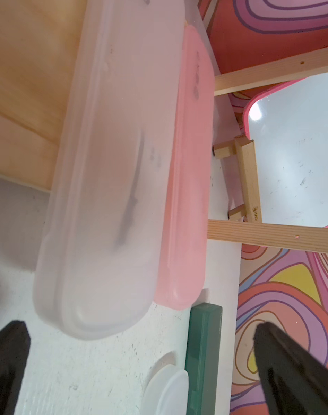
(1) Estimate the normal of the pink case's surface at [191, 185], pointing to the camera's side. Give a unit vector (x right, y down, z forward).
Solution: [0.86, 0.02, -0.51]
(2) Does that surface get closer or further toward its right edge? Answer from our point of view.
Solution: Further.
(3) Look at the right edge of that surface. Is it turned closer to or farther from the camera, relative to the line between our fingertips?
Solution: Farther from the camera.
